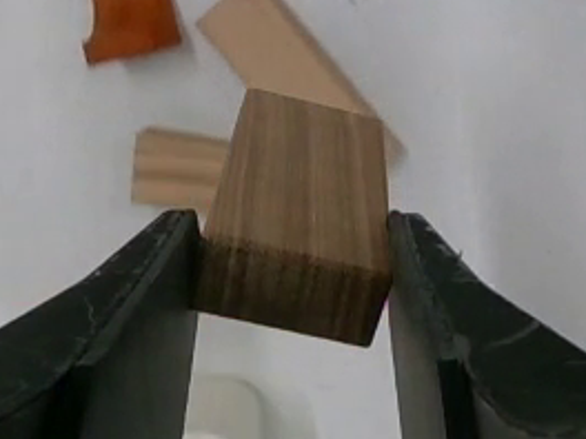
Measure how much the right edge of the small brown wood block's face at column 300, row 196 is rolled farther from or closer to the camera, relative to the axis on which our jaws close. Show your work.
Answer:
Normal (right, down, forward): (0.18, -0.83, -0.53)
Line between the fingertips: (1.00, -0.01, -0.04)
Result: farther from the camera by 12°
